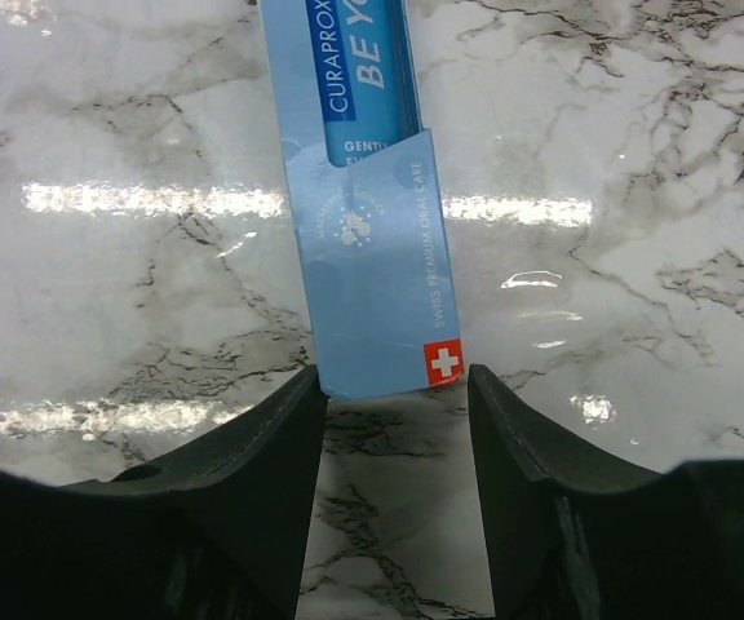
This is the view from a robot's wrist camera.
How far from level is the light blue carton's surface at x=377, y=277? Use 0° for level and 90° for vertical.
2°
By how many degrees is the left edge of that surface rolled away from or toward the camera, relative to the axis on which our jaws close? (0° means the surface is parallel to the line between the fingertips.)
Toward by 7°
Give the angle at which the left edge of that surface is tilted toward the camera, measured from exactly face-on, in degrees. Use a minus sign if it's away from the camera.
3
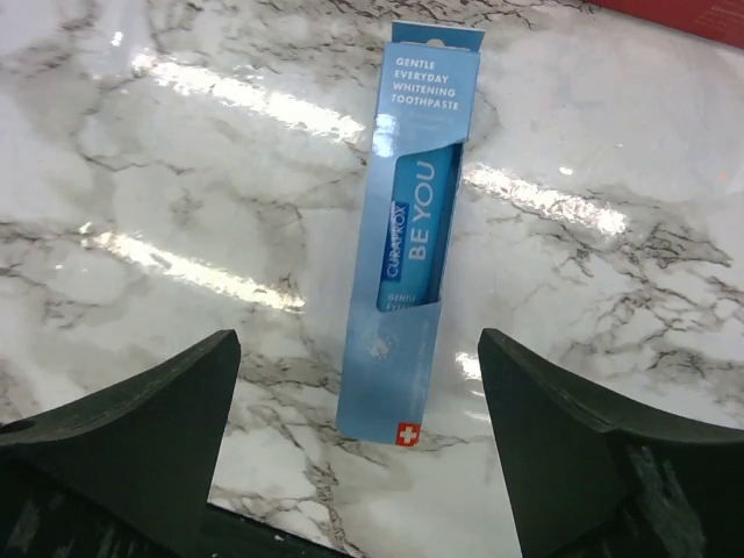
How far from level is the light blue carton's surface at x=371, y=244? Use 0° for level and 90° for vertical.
1°
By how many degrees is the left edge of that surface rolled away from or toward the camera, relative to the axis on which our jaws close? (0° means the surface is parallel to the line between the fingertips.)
Away by 2°
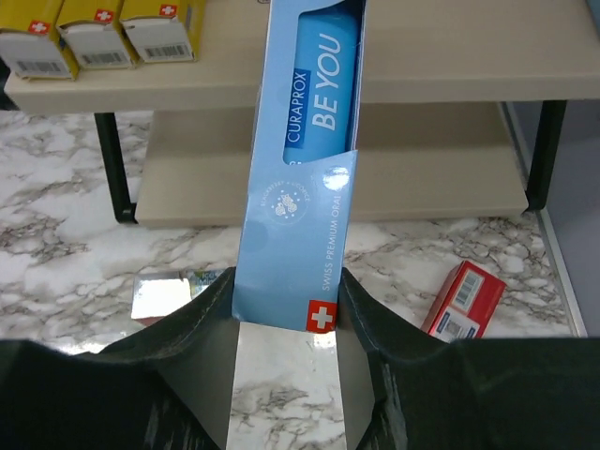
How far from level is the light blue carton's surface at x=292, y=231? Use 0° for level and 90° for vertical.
20°
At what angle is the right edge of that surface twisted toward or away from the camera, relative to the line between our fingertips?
0°
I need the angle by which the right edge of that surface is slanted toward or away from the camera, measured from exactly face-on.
Toward by 1°
